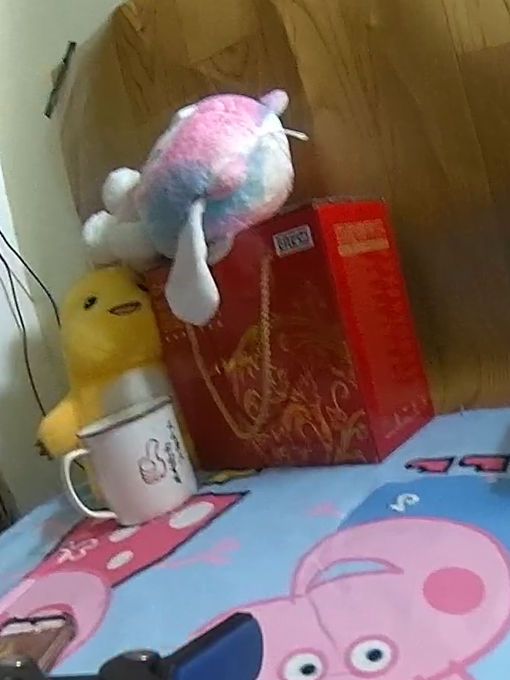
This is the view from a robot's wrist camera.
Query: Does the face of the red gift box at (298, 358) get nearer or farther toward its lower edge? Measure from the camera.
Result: farther
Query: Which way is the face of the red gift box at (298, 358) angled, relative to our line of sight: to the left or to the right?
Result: left
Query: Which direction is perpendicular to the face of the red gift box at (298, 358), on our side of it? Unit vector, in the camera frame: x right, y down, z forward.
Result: (-0.64, 0.24, -0.73)
